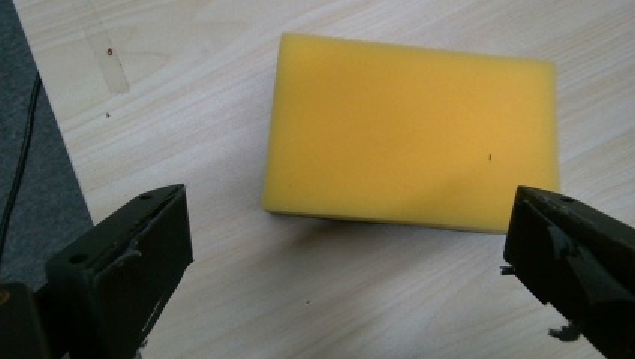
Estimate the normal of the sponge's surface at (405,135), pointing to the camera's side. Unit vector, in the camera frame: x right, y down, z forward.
(0.05, -0.17, -0.98)
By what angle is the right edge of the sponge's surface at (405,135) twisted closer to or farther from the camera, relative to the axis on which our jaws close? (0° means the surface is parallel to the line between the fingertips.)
3° farther
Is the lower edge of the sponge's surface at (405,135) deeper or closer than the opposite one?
closer
